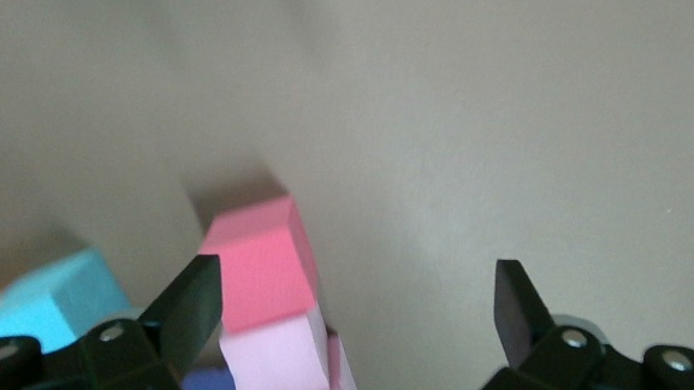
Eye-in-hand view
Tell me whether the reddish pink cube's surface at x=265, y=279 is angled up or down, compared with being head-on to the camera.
down
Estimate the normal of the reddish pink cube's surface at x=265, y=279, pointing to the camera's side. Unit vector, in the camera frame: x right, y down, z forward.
[0.06, 0.29, -0.96]
